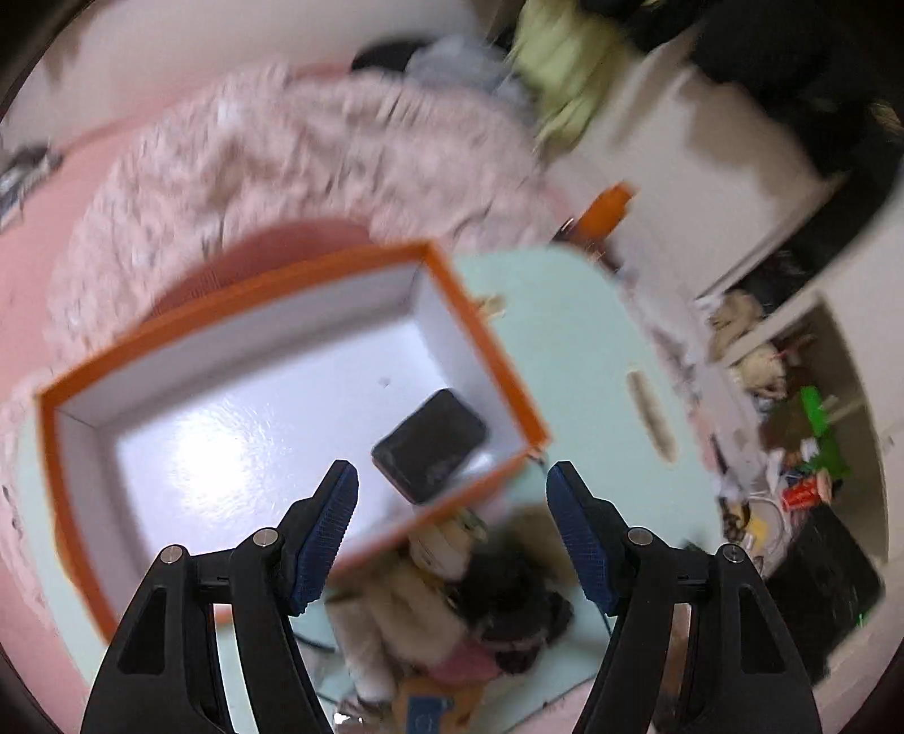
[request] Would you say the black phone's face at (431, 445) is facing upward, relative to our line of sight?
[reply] Yes.
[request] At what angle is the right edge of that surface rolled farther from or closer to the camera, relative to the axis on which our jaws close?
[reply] 16° farther from the camera.
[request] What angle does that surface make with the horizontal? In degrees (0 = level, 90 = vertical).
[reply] 3°.
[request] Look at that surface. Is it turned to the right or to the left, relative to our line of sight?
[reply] To the right.
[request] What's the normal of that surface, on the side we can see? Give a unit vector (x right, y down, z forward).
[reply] x=0.29, y=-0.39, z=-0.88
